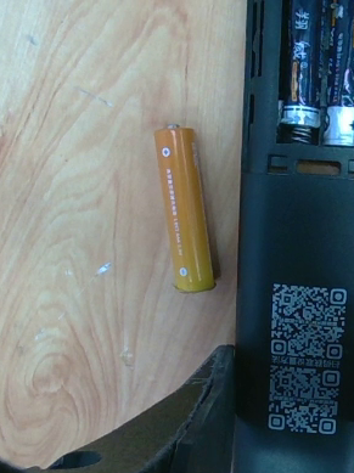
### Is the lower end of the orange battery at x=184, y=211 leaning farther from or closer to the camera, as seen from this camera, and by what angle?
1 deg farther

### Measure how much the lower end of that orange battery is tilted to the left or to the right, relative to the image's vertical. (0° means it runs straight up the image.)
7 deg right

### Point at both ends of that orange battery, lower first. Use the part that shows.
x=195, y=292 and x=174, y=125

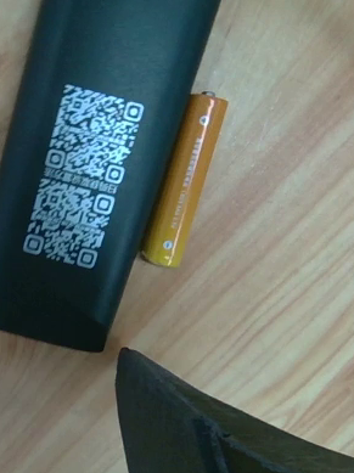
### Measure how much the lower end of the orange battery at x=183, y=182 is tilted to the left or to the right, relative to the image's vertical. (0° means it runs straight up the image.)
17 deg left

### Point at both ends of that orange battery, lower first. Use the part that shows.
x=158, y=264 and x=211, y=93

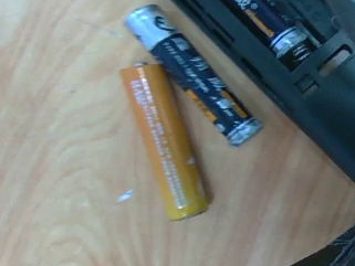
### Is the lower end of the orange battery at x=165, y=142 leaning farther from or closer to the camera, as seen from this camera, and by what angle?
5 deg closer

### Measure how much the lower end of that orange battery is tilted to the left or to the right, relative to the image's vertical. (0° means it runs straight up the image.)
18 deg right

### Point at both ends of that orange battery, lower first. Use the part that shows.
x=189, y=216 and x=139, y=63

